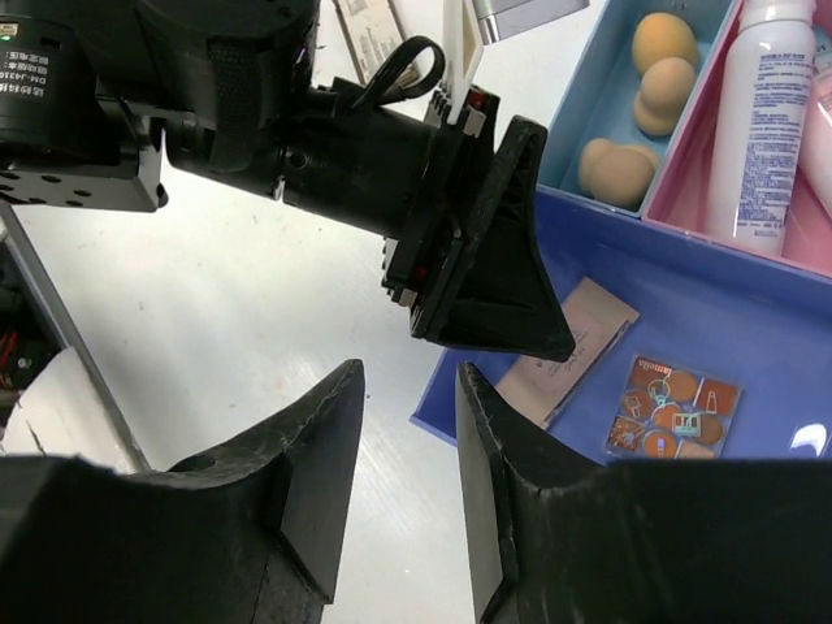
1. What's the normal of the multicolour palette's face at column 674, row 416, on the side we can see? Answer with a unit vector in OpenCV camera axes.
[-0.35, -0.19, -0.92]
